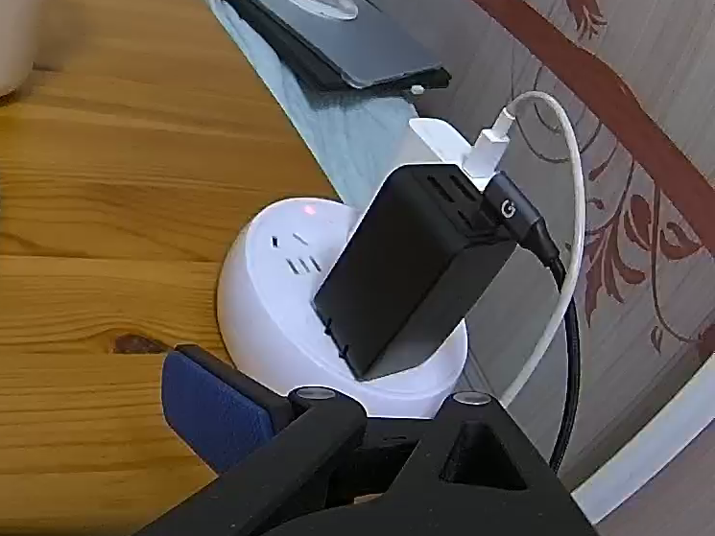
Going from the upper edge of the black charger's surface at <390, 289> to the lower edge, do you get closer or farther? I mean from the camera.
farther
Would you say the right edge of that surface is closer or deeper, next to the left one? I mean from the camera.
closer
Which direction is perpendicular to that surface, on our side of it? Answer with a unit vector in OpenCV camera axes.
(-0.70, 0.14, -0.70)
